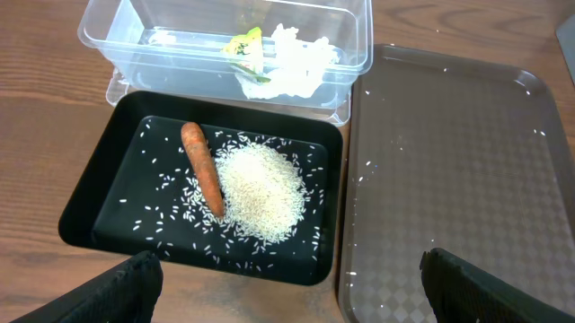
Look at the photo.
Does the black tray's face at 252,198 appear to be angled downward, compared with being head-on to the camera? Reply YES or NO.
NO
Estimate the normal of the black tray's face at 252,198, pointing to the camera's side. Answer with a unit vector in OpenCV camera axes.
[0.07, -0.42, -0.90]
